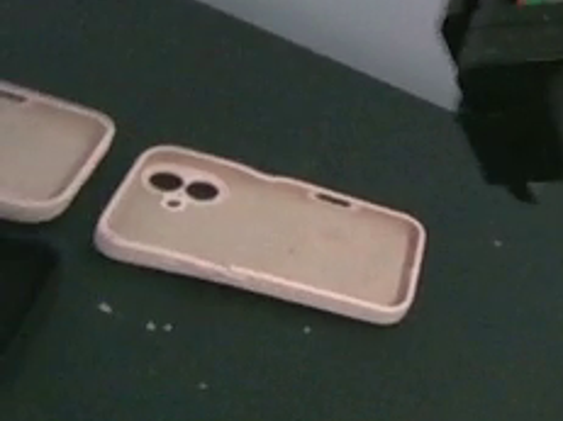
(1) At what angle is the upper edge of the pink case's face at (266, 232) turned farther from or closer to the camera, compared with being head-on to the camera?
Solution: 46° farther
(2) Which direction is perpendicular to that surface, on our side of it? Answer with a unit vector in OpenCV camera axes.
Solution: x=0.27, y=-0.70, z=-0.66
